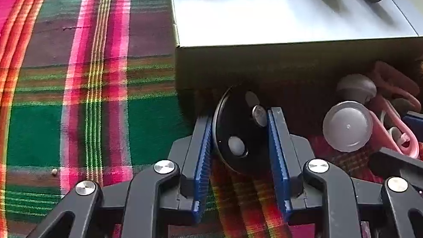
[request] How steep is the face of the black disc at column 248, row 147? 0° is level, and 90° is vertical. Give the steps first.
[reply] Normal (right, down, forward): [0.43, 0.07, -0.90]
Up: [0.11, -0.40, -0.91]
Result: 33°
